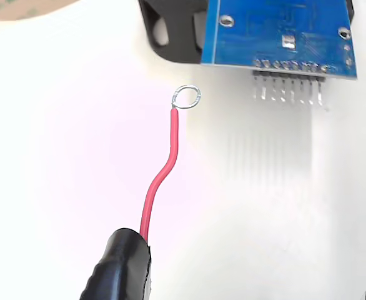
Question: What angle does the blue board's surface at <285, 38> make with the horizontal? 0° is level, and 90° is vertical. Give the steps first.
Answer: Normal (right, down, forward): x=-0.09, y=-0.41, z=-0.91
Up: x=-0.11, y=-0.40, z=-0.91
Result: 1 degree

